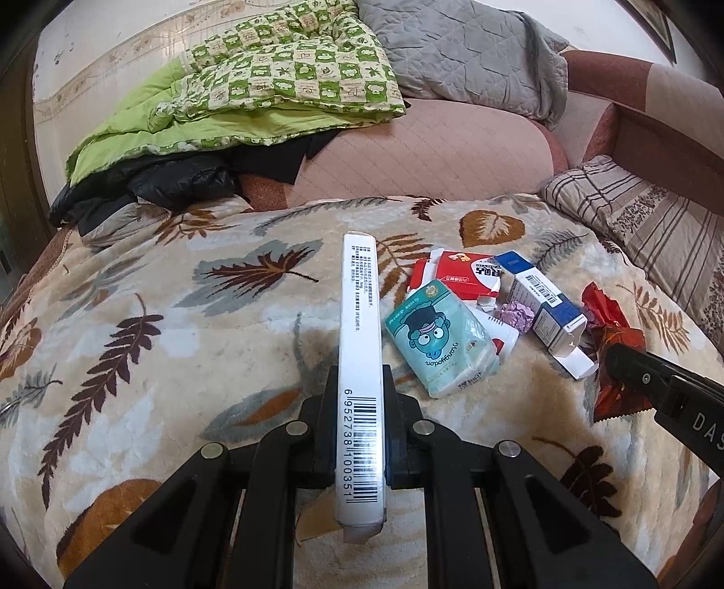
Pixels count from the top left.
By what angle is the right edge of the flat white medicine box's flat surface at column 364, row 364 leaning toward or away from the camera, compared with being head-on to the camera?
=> away from the camera by 10 deg
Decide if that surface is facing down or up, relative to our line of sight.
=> up
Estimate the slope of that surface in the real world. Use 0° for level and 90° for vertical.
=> 20 deg
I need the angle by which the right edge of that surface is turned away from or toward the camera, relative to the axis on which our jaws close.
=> away from the camera by 8 deg
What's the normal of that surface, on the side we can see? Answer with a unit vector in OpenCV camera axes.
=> x=0.16, y=-0.54, z=-0.83
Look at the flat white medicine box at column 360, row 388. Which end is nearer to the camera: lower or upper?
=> the lower end
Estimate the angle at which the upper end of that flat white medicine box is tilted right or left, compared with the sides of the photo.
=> 0 deg
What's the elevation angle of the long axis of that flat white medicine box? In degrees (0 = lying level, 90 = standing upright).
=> 18 deg
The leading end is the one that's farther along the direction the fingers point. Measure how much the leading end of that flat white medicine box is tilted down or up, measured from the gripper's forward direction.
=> up by 43 deg
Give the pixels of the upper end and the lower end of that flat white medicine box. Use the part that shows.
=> column 359, row 232 and column 361, row 542
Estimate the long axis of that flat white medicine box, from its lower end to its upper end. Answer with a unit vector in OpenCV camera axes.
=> x=-0.01, y=-0.84, z=0.54
